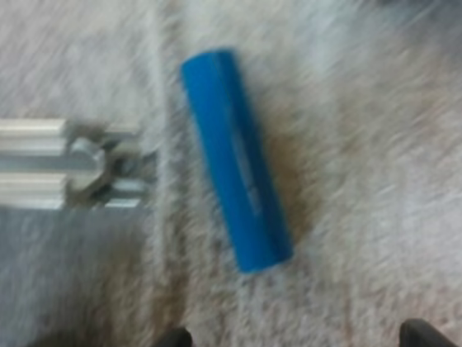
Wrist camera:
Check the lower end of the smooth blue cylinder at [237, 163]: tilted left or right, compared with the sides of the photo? Right
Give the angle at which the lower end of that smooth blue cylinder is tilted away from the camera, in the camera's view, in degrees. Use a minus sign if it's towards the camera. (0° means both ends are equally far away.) -3
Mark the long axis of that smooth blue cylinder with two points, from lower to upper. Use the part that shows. [267, 267] and [205, 52]
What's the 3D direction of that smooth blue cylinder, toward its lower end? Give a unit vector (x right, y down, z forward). [0.27, 0.96, -0.04]
